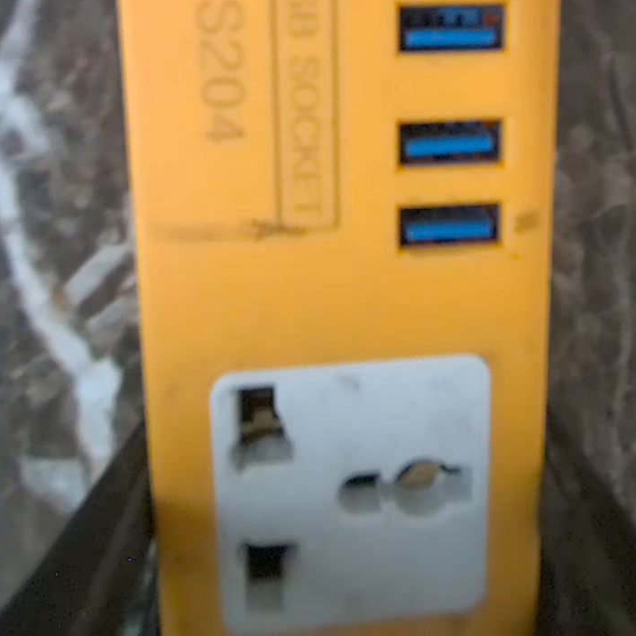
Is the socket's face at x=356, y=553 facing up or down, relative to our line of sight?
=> Down.
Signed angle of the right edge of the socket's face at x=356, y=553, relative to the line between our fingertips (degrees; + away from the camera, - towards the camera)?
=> 5
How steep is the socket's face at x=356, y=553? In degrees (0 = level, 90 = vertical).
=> 6°.
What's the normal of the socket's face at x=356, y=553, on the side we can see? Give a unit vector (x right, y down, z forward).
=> x=0.05, y=0.44, z=-0.90
